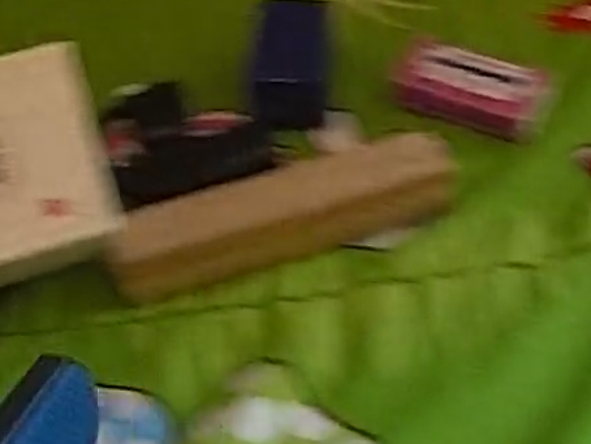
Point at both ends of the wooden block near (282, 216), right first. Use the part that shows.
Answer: (454, 161) and (110, 269)
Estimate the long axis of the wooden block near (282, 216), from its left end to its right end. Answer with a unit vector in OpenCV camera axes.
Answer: (0.95, -0.30, 0.11)
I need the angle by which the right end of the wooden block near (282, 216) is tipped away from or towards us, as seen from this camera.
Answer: Away by 6°
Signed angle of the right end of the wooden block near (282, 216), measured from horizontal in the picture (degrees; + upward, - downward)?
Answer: 17
